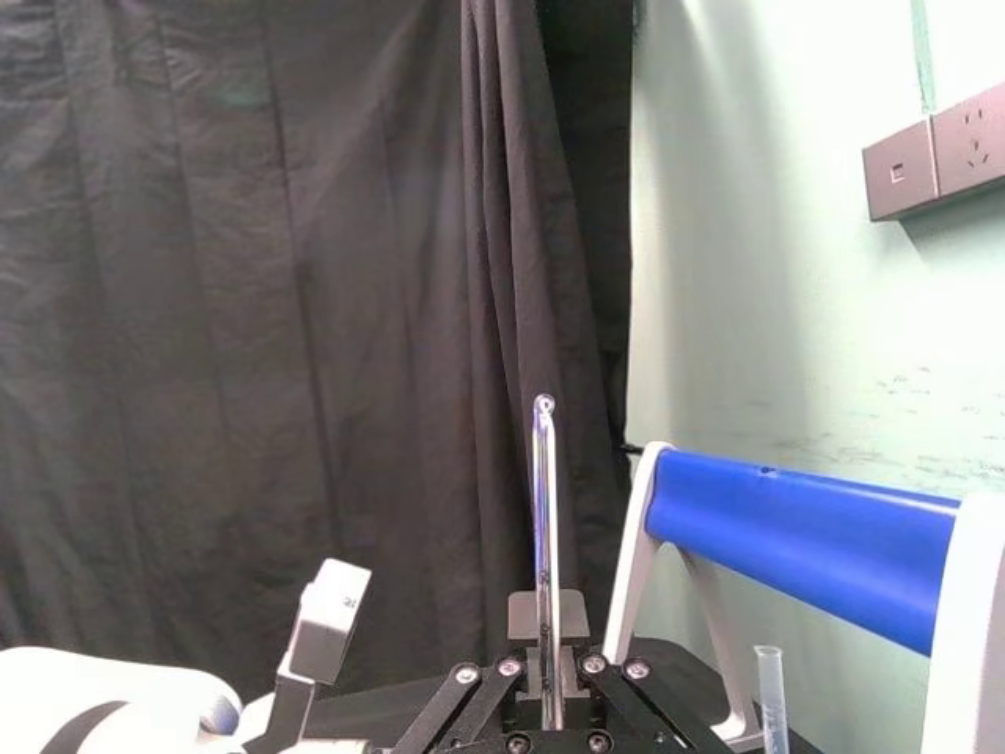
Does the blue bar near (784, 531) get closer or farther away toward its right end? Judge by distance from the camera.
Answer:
closer
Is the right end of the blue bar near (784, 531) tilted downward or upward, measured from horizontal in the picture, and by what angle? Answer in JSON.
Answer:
{"direction": "down", "degrees": 19}
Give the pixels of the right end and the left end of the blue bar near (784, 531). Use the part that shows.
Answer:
(947, 586) and (650, 485)
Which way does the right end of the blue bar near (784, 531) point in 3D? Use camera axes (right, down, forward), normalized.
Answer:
(0.26, 0.00, -0.97)
